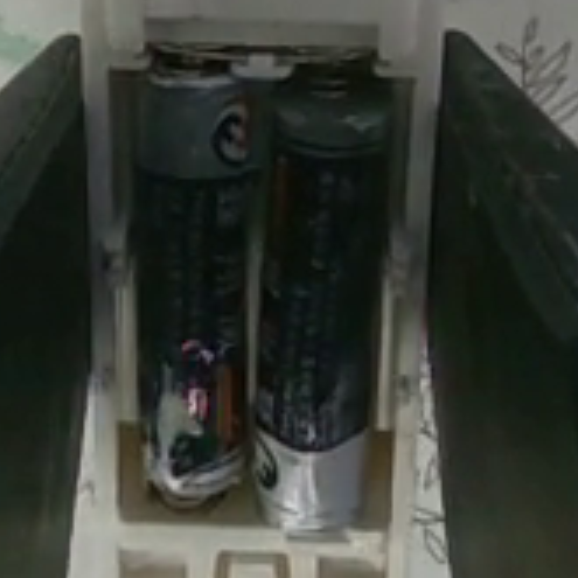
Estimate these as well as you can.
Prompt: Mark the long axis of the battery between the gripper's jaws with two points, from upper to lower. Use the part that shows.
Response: (333, 69) and (310, 532)

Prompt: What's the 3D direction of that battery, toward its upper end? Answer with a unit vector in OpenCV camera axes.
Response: [0.04, -0.85, -0.52]

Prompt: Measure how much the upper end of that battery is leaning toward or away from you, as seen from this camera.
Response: Toward me by 32 degrees

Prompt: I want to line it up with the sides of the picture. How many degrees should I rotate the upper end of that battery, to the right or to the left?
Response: Turn it to the left by 3 degrees

